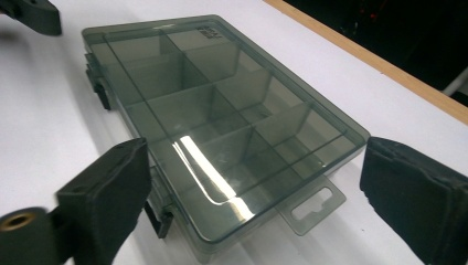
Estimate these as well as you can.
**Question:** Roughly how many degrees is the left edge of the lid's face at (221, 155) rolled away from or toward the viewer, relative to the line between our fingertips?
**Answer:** 9 degrees toward the viewer

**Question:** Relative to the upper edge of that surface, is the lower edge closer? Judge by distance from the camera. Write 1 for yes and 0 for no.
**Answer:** 1

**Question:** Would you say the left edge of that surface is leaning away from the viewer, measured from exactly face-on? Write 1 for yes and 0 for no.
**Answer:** 0

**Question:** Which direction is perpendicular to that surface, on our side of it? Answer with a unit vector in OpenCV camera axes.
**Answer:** [0.17, -0.72, -0.67]

